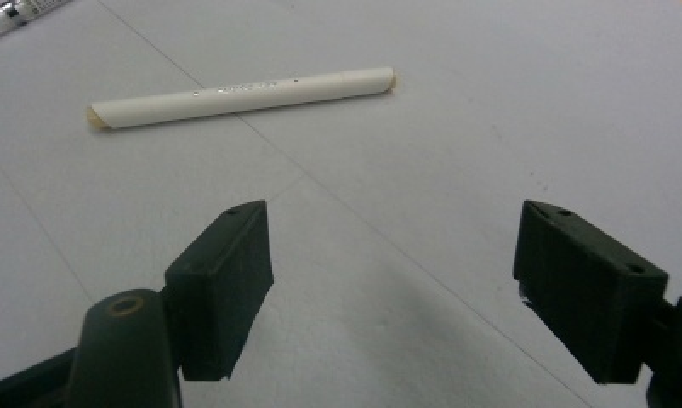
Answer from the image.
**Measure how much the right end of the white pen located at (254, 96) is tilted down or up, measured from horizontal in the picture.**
up by 8°

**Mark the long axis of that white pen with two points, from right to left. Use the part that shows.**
(395, 78) and (88, 119)

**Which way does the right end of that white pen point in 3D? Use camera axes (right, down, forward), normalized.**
(0.98, -0.18, 0.12)

